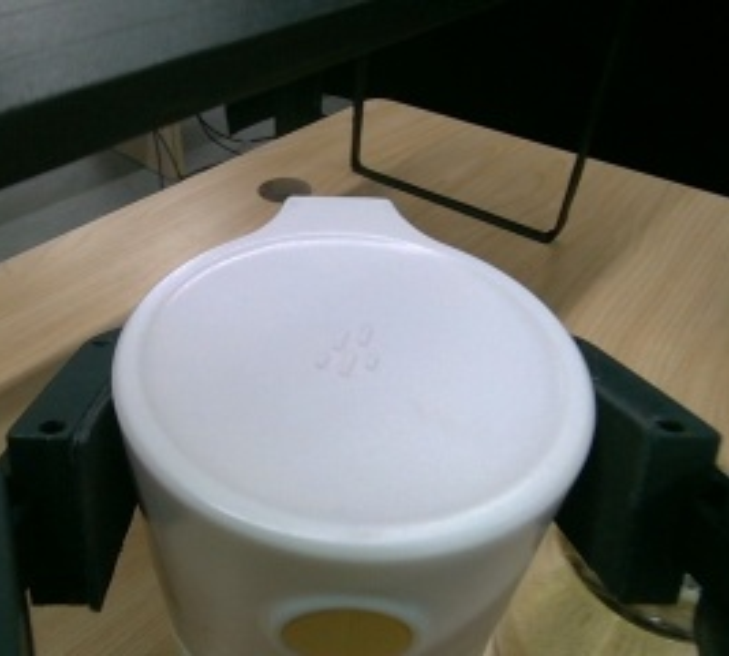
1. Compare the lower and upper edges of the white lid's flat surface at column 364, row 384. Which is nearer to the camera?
Lower
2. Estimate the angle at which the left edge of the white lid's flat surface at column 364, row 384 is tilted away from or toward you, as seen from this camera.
6 deg toward
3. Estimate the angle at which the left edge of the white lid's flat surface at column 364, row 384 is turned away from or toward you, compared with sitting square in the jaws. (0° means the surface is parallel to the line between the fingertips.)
3 deg away
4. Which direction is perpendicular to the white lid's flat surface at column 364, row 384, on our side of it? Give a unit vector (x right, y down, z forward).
x=0.07, y=-0.70, z=-0.71
